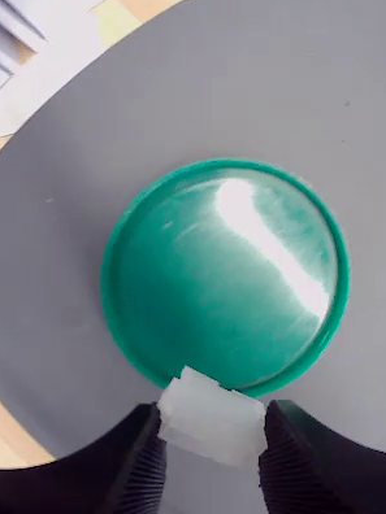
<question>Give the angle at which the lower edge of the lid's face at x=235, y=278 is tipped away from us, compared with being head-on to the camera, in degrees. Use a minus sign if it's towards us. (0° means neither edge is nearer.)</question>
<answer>9</answer>
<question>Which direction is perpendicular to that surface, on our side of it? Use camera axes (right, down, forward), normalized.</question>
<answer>x=-0.08, y=0.09, z=-0.99</answer>
